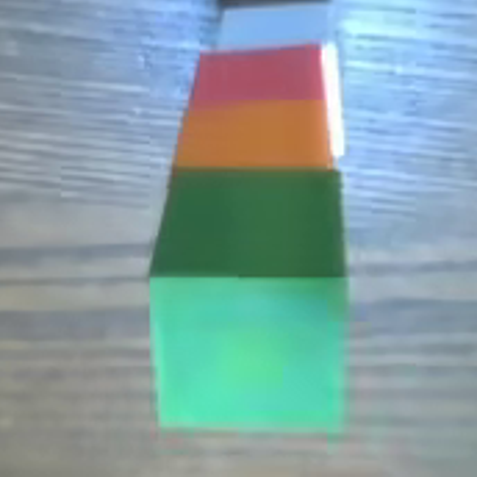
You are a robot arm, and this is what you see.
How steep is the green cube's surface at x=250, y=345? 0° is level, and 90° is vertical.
6 deg
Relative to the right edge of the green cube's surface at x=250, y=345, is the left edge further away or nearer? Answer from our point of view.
Further away
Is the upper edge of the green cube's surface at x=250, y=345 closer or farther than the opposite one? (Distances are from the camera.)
Closer
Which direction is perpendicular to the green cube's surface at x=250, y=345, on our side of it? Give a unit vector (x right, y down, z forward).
x=-0.14, y=0.55, z=-0.82
